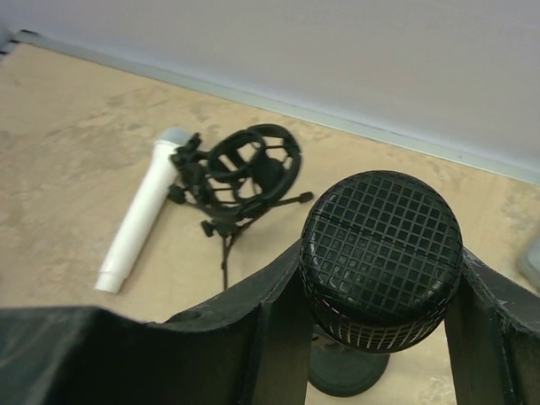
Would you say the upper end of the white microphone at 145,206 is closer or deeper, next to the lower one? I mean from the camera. Deeper
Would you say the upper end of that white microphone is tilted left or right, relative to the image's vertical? Right
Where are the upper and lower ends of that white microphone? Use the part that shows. 179,127 and 109,292
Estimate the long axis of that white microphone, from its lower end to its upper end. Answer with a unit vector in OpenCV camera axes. (0.26, -0.92, 0.31)
